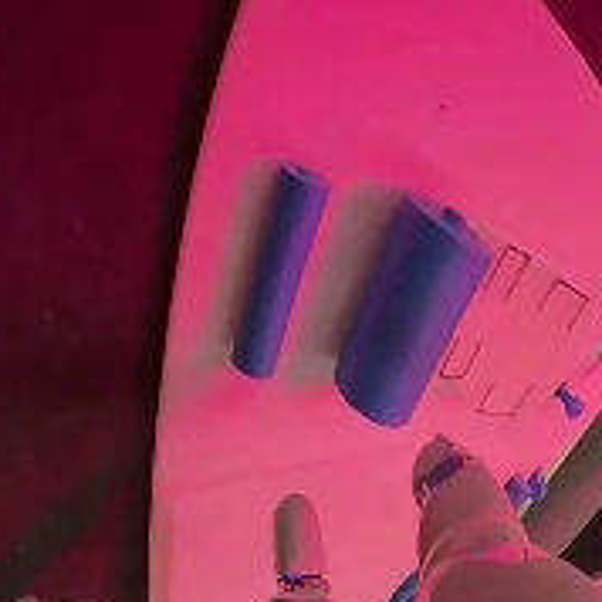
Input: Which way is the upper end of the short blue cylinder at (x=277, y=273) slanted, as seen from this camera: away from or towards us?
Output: towards
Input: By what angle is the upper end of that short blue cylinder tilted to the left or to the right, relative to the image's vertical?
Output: right by 16°
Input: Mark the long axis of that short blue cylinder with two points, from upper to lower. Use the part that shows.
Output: (x=308, y=170) and (x=250, y=376)
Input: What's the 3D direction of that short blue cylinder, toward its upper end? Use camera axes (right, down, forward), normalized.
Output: [0.32, -0.86, -0.40]
